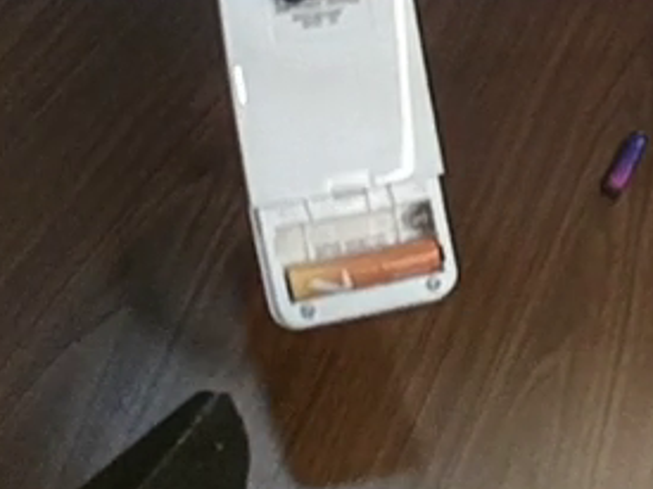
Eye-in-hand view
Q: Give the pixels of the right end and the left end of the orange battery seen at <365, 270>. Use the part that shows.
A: <441, 253> and <288, 286>
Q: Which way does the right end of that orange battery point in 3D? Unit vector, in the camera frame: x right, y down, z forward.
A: [0.98, -0.21, 0.03]
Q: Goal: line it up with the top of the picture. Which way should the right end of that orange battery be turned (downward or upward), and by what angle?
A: Turn it 12 degrees downward.
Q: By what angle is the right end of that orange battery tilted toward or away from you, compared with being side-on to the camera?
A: 4 degrees away from me.
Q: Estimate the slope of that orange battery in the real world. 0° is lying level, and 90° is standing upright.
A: 8 degrees.
